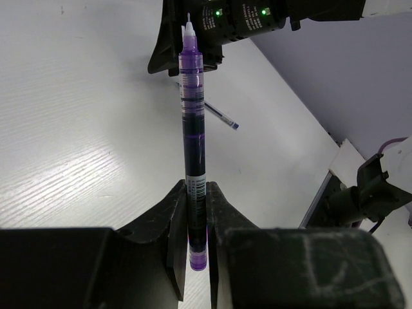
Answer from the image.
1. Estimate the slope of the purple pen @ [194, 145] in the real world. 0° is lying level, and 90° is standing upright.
43 degrees.
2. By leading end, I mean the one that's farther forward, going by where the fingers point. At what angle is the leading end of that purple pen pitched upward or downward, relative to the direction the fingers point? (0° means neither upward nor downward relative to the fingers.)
61 degrees up.
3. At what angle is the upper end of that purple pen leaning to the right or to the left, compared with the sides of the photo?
3 degrees left.
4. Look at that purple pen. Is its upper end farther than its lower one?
No.
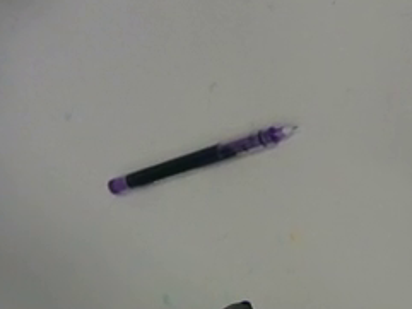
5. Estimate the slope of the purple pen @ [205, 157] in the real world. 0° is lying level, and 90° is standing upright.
0 degrees.
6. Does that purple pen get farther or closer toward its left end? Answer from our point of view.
Farther.
